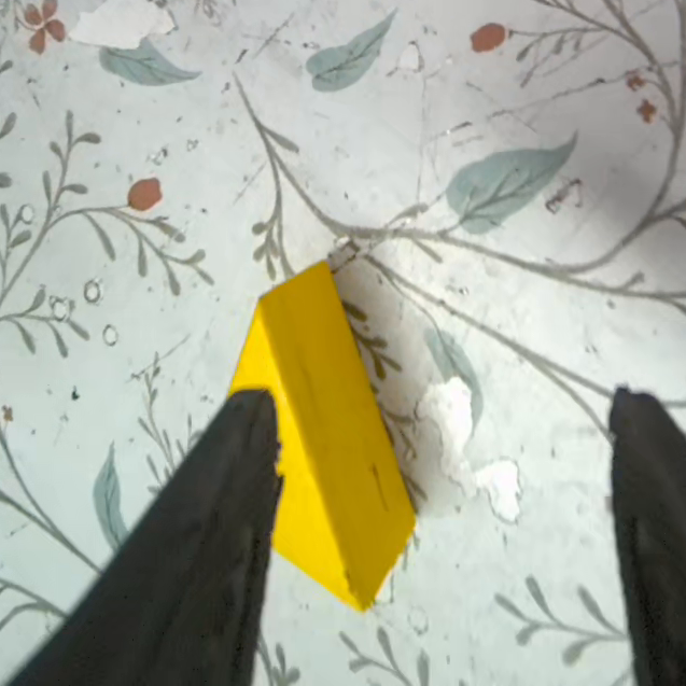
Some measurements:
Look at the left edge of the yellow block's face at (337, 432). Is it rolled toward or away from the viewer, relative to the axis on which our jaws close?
Toward.
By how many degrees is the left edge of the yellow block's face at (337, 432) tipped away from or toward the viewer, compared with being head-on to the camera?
Toward by 52 degrees.
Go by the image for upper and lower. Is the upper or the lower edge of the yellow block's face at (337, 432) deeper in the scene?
Upper.
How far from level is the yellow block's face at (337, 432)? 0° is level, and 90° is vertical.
86 degrees.
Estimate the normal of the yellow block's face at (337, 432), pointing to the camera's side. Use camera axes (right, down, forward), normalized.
x=0.78, y=-0.21, z=-0.59
